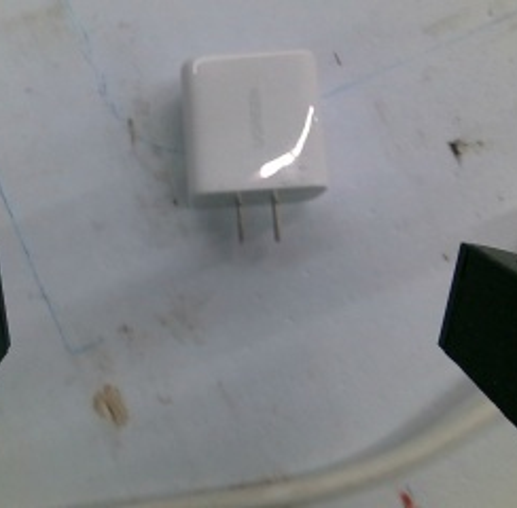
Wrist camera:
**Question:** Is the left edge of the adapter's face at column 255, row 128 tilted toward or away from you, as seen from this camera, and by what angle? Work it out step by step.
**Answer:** Normal (right, down, forward): x=0.13, y=-0.09, z=-0.99
Result: 7° toward

